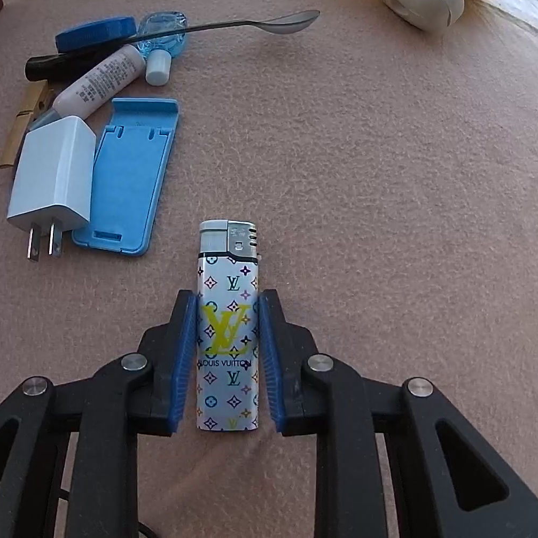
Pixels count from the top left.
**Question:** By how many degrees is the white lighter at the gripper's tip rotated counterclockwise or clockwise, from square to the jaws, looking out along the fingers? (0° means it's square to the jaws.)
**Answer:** 0 degrees.

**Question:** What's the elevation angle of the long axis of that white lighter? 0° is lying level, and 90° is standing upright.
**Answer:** 3 degrees.

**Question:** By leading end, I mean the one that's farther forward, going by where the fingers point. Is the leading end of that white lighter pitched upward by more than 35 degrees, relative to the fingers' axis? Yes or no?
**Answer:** Yes.

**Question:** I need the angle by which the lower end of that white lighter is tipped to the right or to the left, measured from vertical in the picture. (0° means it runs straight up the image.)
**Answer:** 0 degrees.

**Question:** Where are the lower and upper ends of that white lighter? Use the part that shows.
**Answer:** column 228, row 431 and column 227, row 219

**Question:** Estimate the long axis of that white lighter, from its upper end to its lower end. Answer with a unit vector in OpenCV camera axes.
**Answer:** [0.03, 0.99, -0.14]

